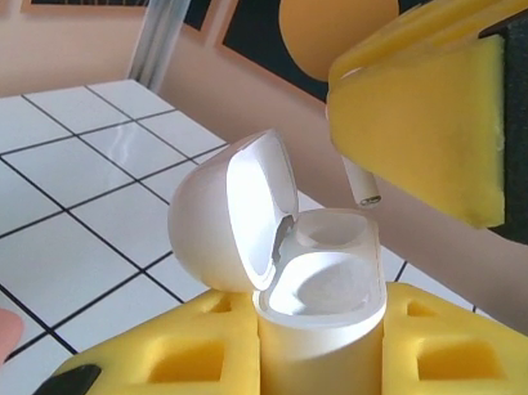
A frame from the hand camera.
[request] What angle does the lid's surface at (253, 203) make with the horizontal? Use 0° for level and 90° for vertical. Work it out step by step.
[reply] Normal (right, down, forward): x=0.93, y=-0.21, z=-0.29
Up: x=0.37, y=-0.78, z=-0.50
Result: 49 deg.
